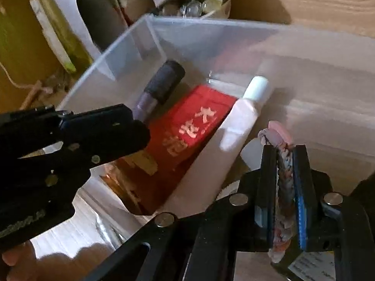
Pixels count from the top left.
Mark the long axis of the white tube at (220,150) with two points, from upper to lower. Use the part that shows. (266,78) and (177,222)
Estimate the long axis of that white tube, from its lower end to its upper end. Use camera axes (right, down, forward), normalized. x=0.56, y=-0.81, z=0.15
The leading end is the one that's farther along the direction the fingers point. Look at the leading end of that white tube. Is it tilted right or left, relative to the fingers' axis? right
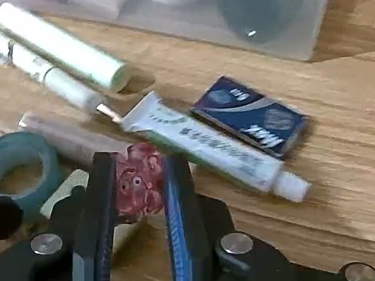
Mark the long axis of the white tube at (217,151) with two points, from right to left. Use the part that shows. (306,193) and (128,107)
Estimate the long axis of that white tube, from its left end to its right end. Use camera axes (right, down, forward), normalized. x=0.82, y=0.41, z=-0.39
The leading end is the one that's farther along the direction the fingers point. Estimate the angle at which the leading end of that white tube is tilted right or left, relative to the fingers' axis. 51° left
